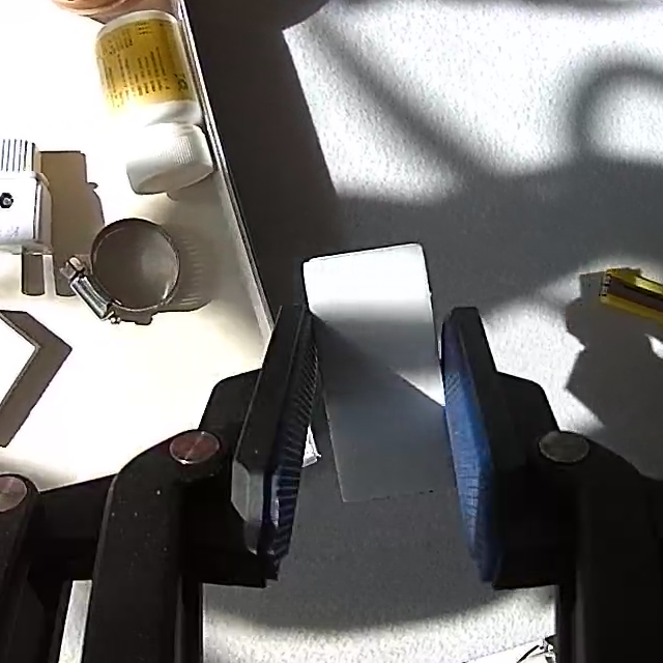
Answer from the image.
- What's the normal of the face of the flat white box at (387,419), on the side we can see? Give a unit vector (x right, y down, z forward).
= (-0.04, 0.23, -0.97)
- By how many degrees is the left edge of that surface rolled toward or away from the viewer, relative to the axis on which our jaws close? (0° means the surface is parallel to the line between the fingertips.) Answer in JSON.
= {"direction": "toward", "degrees": 1}
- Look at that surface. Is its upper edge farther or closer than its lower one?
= closer
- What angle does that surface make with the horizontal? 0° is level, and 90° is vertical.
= 21°
